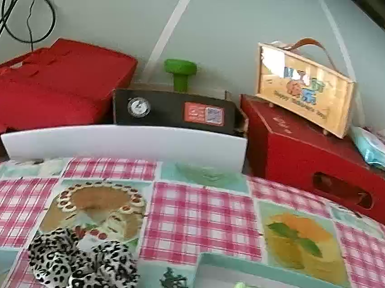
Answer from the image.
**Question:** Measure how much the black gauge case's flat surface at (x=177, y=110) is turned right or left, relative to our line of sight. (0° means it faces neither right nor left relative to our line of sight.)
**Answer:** 6° right.

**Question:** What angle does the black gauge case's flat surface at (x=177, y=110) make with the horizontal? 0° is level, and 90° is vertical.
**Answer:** 69°.

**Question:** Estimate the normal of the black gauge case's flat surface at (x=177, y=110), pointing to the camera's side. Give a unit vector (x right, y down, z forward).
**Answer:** [0.14, 0.10, -0.98]

